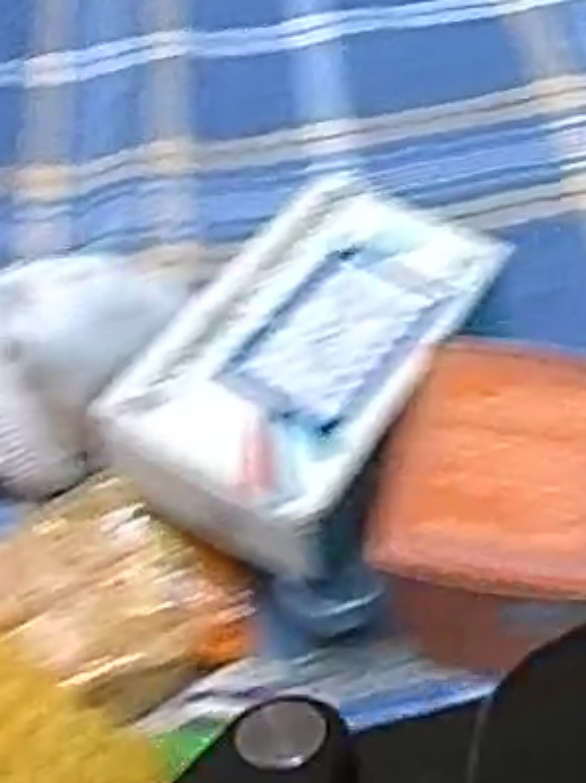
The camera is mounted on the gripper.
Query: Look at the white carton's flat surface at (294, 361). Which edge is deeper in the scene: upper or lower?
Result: Upper
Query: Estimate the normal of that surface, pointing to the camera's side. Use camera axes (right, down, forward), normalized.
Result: x=-0.04, y=-0.69, z=-0.72
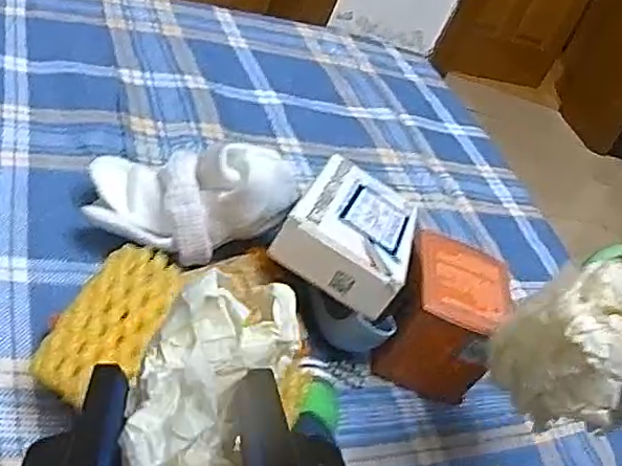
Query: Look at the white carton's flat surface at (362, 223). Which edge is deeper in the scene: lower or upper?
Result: Upper
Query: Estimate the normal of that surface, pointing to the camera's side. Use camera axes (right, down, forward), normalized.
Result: x=0.47, y=-0.77, z=-0.44
